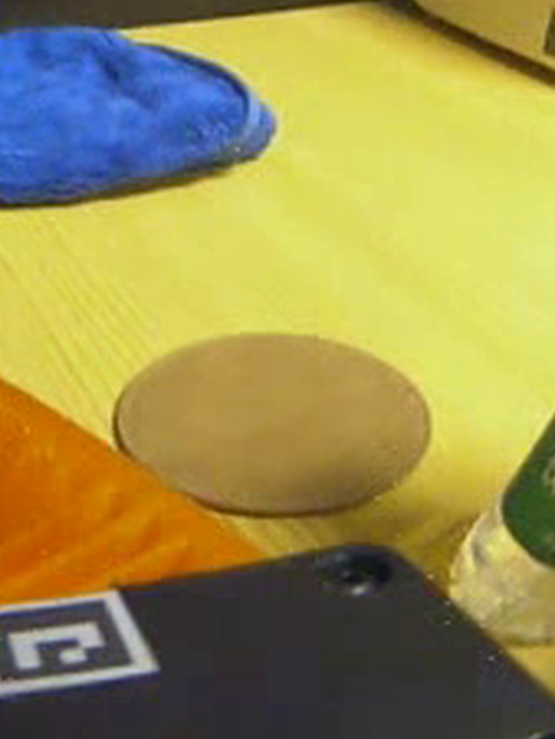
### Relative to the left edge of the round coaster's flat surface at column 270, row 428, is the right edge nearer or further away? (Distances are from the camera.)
Further away

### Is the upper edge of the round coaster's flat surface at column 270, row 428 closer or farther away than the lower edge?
Farther away

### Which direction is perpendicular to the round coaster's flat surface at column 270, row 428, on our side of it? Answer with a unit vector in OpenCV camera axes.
(0.17, -0.78, -0.60)

